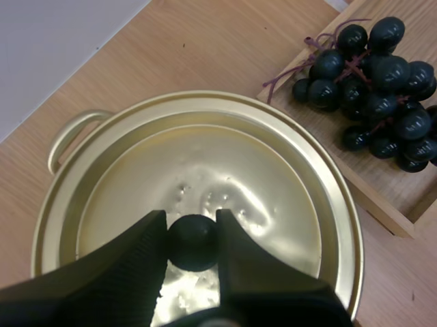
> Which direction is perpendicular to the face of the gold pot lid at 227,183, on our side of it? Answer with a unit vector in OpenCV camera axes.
(-0.08, -0.09, -0.99)
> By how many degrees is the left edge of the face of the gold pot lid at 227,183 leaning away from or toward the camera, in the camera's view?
3° away from the camera
